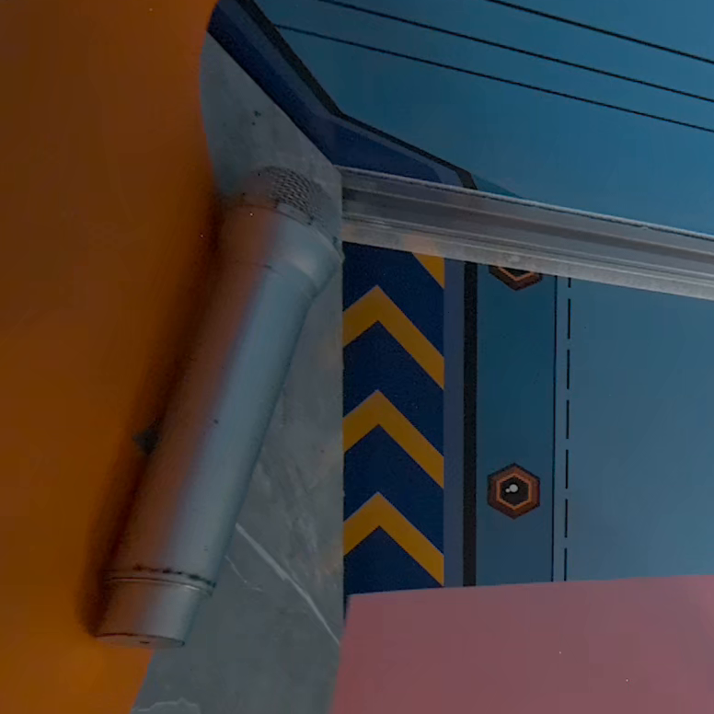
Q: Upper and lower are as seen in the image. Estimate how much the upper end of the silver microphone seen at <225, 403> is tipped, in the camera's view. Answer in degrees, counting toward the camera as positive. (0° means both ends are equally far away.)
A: -25
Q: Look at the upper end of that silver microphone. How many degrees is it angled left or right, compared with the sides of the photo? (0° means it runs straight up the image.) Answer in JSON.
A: {"direction": "right", "degrees": 19}
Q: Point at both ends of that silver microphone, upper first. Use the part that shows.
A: <304, 176> and <140, 646>
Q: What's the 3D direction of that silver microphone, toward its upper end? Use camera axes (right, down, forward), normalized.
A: (0.25, -0.84, 0.48)
